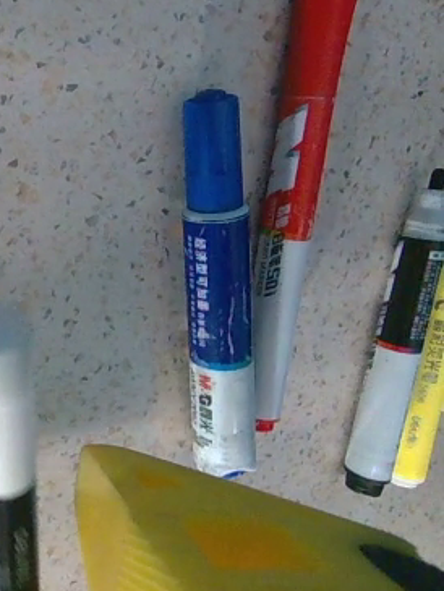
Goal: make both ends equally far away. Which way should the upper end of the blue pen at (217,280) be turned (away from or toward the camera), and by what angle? Turn it away from the camera by 23°
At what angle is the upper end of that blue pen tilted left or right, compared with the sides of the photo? Left by 2°
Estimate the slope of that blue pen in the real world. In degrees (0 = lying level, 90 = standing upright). 2°
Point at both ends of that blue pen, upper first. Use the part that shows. (210,89) and (223,476)
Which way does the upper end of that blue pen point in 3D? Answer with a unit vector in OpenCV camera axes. (-0.01, -0.92, -0.39)
